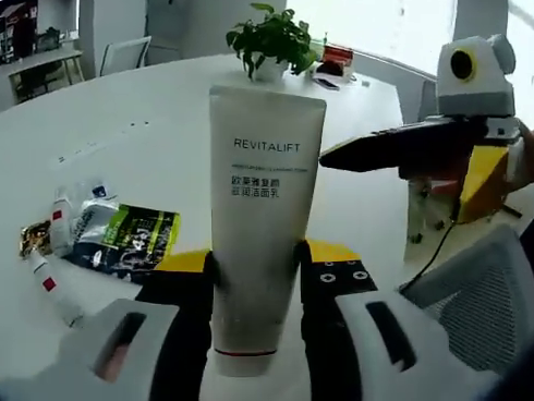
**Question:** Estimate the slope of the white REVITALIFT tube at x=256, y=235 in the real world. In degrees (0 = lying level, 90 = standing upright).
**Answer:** 63°.

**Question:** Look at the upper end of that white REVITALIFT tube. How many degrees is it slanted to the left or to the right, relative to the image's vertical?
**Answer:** Right by 5°.

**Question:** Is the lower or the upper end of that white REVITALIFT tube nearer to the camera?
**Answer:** Upper.

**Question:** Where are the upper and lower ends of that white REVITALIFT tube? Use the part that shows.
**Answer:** x=265, y=88 and x=240, y=376

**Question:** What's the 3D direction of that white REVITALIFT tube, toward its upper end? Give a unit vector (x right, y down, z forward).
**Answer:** x=0.07, y=-0.95, z=-0.29

